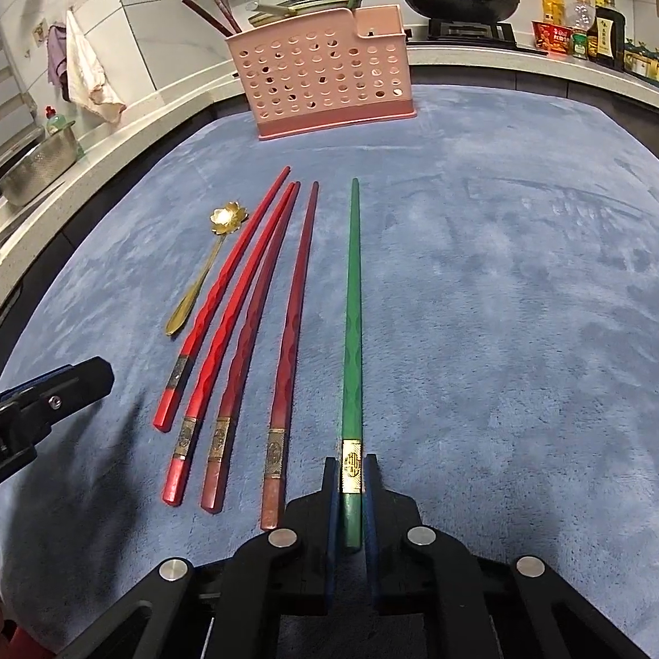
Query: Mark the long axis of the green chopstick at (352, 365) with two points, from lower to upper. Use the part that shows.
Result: (349, 552) and (355, 178)
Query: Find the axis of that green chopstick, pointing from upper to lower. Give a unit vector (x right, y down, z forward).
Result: [-0.05, 0.76, -0.64]
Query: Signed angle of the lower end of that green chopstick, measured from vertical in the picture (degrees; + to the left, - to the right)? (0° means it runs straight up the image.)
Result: 1
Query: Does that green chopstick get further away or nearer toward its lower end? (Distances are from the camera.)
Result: nearer
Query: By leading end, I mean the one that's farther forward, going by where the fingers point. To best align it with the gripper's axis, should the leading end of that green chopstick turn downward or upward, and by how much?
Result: turn it 43° down
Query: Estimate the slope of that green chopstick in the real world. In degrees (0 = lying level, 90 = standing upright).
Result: 1°
